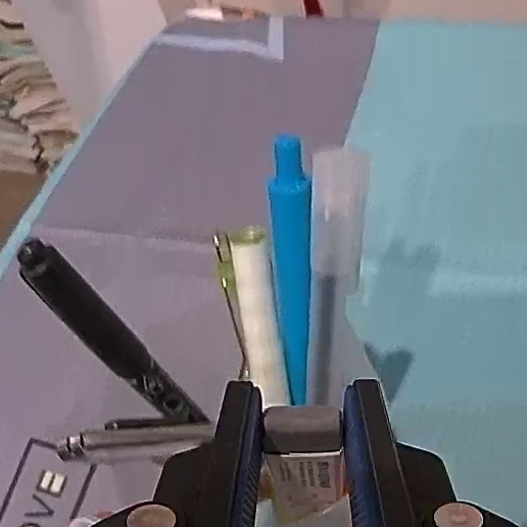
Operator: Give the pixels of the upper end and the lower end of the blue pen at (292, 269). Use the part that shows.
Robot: (289, 135) and (296, 404)
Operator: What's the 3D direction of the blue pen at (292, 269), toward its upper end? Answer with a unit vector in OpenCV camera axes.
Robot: [-0.04, -0.90, -0.43]
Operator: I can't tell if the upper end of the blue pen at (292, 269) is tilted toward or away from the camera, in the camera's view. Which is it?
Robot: toward
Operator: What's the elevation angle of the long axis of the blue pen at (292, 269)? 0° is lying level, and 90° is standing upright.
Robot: 60 degrees
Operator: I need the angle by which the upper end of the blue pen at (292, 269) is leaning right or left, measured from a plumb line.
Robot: 19 degrees right
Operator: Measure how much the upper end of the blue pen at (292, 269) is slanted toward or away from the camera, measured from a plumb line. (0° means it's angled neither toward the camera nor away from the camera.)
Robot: 25 degrees away
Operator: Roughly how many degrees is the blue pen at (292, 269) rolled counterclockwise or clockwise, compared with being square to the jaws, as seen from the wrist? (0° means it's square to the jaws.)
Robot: 1 degree counterclockwise
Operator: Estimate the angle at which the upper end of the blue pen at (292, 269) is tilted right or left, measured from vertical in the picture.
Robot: 1 degree left
